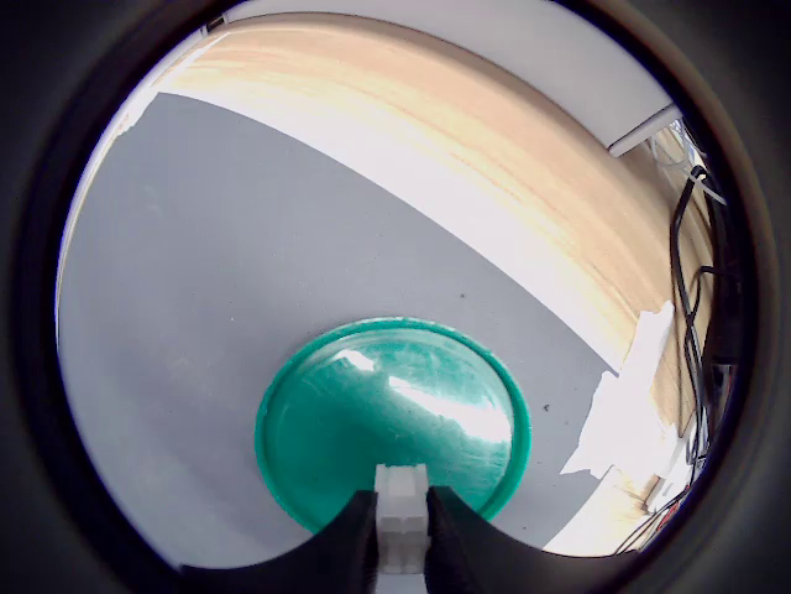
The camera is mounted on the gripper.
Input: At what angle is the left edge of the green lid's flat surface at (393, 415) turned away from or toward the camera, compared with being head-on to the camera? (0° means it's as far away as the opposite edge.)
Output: 2° toward the camera
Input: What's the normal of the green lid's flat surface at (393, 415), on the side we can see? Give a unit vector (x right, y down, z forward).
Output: [0.04, -0.09, -0.99]
